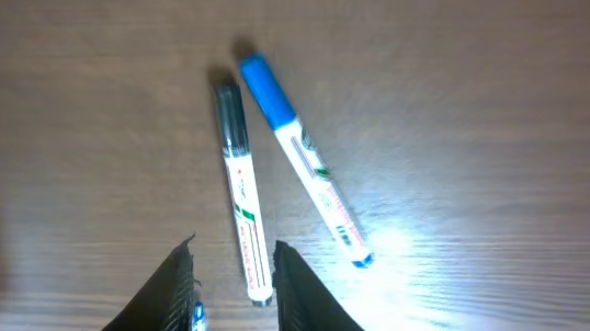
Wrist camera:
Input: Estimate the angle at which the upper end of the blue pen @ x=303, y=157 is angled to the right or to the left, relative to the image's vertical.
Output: Left by 28°.
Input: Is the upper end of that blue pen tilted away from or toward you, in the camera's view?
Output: Toward.
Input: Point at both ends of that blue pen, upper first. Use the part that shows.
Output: x=248, y=56 and x=363, y=268
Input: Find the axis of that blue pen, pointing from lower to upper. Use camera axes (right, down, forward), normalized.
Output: x=-0.45, y=-0.82, z=-0.36
